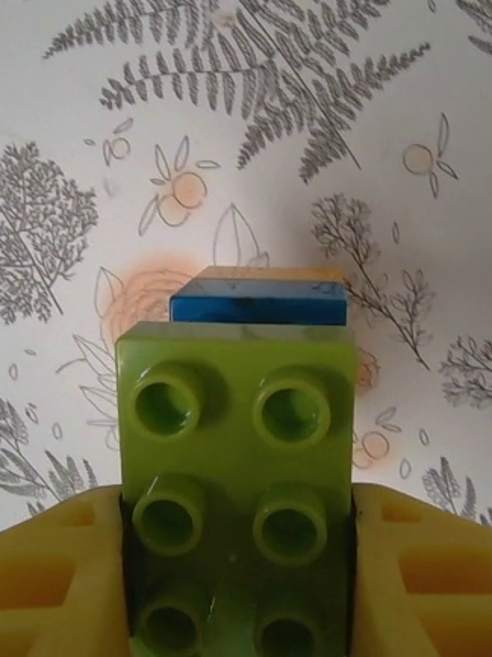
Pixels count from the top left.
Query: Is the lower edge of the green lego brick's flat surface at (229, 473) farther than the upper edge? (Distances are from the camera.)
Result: yes
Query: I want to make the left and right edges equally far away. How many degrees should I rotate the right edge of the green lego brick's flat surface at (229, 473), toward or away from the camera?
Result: turn it 5 degrees away from the camera
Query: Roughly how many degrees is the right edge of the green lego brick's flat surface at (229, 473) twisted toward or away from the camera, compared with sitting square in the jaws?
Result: 5 degrees toward
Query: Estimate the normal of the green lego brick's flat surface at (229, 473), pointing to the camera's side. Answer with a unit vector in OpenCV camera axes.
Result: [-0.05, 0.21, -0.98]
